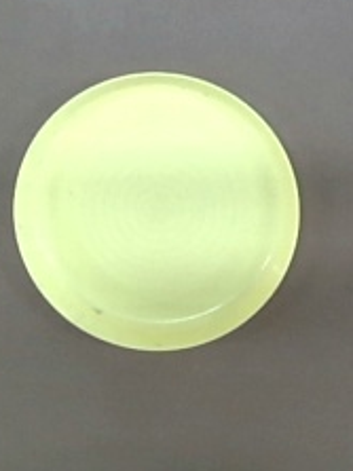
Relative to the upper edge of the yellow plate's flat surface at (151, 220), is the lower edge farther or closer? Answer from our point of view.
farther
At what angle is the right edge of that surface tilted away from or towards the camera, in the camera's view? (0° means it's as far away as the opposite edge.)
6 degrees towards the camera
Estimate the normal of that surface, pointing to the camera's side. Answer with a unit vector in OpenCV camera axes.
(-0.07, 0.24, -0.97)
